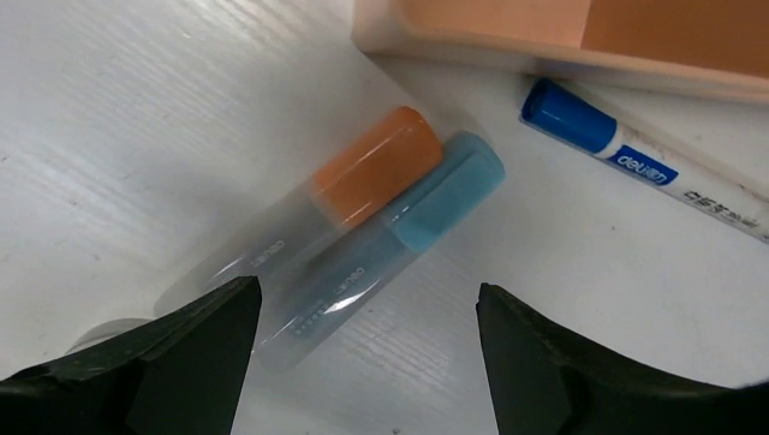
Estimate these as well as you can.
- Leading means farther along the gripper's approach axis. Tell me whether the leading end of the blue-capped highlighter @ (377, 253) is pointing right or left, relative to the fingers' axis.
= Right.
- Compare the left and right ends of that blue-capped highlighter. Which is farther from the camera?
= The left end.
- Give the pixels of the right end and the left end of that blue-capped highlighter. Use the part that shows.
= (494, 151) and (257, 358)
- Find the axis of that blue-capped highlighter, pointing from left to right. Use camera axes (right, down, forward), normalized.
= x=0.74, y=-0.65, z=-0.18
